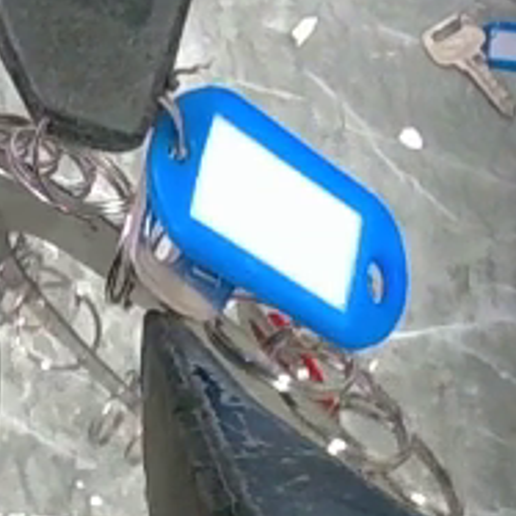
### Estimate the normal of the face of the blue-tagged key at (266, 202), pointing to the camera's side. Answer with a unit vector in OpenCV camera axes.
x=0.73, y=-0.05, z=-0.68

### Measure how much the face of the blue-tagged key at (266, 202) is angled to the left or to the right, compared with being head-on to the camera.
47° right

